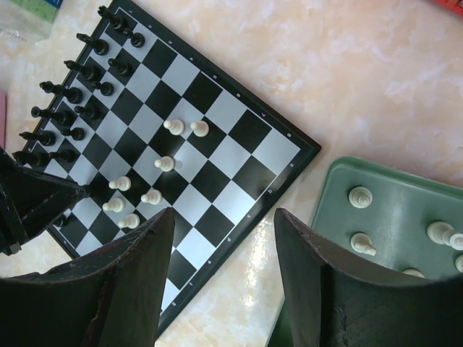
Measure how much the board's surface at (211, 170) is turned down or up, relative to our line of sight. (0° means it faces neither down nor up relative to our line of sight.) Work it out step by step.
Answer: Normal (right, down, forward): (-0.28, 0.01, -0.96)
Result: 0°
